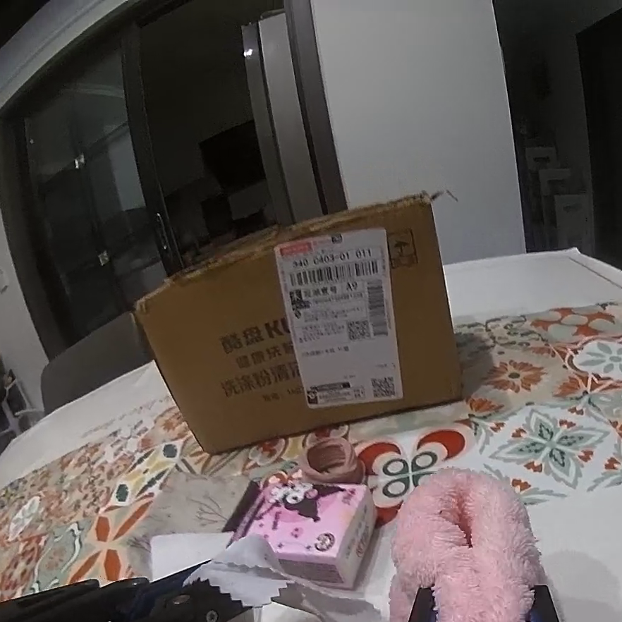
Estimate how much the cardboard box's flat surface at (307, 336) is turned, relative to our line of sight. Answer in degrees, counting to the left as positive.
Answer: 13
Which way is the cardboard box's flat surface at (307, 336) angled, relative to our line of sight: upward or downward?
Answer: Down.
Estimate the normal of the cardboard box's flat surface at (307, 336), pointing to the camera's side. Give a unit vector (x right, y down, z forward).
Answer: (-0.21, 0.33, -0.92)
